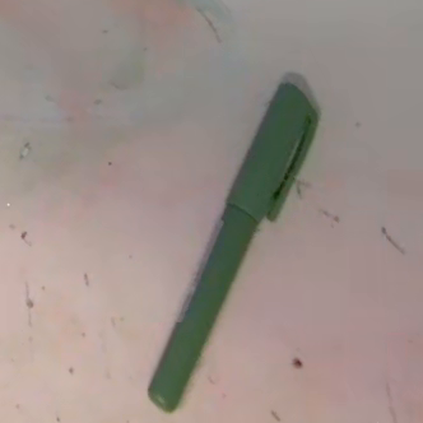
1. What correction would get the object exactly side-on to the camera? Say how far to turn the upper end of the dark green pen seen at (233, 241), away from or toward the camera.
Turn it 11° toward the camera.
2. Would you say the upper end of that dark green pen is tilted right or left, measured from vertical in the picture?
Right.
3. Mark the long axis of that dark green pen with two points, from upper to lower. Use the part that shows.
(308, 84) and (156, 403)
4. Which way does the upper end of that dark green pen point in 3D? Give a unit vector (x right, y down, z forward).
[0.48, -0.85, 0.20]
